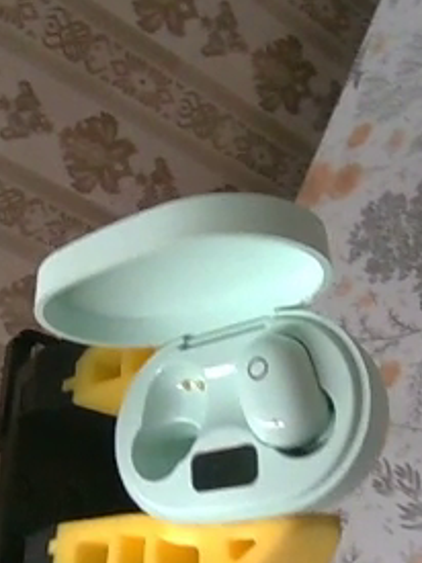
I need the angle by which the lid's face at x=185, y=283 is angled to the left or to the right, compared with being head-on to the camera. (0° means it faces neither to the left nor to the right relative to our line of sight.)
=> Right by 5°
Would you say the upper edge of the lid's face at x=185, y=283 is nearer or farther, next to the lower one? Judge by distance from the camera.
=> Nearer
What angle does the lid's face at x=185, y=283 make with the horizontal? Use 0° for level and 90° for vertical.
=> 79°
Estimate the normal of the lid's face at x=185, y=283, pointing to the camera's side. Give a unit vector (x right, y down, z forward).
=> [0.04, 0.93, -0.37]
